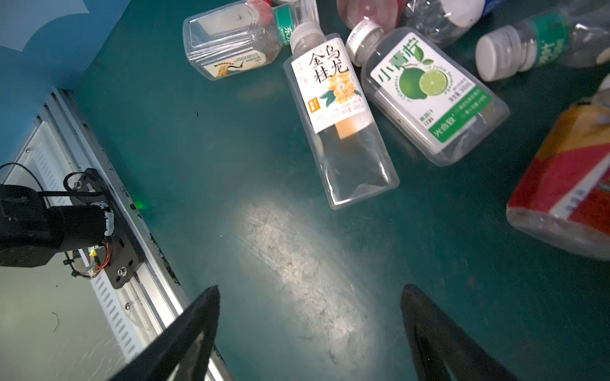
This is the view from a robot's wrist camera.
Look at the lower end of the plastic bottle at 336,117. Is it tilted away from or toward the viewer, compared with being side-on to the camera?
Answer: Toward the viewer.
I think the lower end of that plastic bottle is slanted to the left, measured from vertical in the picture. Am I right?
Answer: No.
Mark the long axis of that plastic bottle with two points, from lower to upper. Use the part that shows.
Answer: 367,197 and 301,24
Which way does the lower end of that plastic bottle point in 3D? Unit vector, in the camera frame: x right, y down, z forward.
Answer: [0.33, 0.93, -0.14]
